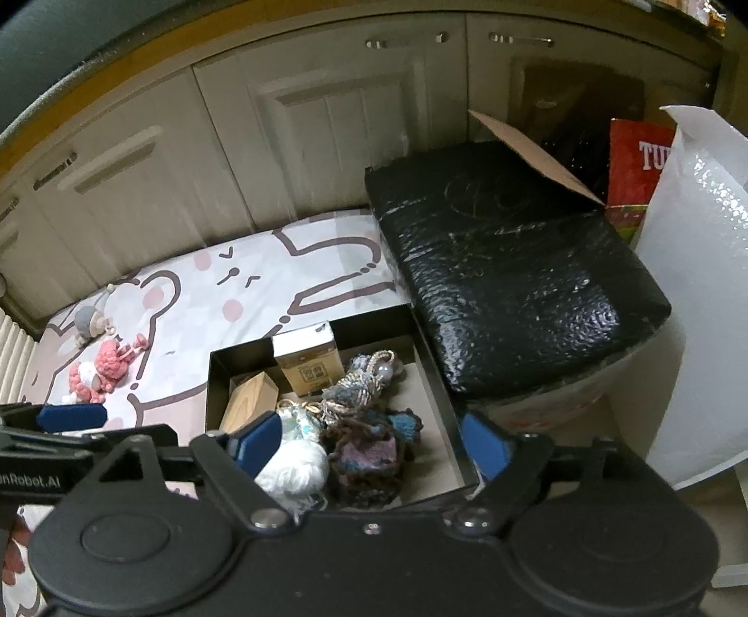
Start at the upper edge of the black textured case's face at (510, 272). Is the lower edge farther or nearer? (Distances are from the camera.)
Nearer.
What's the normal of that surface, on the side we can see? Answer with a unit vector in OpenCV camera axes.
x=-0.20, y=-0.57, z=-0.80
